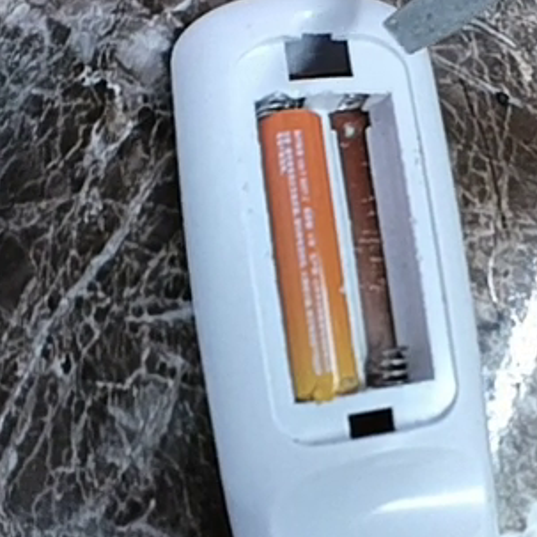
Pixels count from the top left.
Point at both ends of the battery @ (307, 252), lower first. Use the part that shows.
(327, 401) and (289, 103)
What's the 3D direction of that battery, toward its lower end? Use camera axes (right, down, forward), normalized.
(0.13, 0.98, -0.13)
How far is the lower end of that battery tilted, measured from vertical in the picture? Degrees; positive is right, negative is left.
7
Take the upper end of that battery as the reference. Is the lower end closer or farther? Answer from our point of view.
Closer
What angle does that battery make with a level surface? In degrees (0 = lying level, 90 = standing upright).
1°
